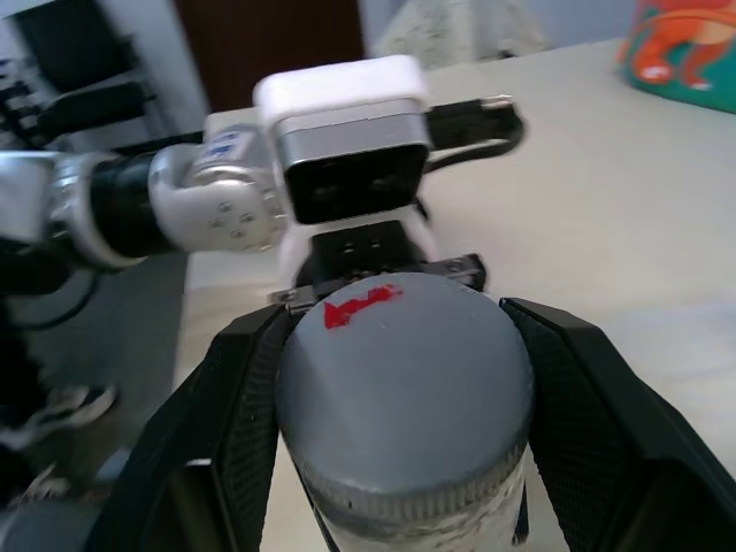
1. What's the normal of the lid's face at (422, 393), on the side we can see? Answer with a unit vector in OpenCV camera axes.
(-0.08, -0.67, -0.74)
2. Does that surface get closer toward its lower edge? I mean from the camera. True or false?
true
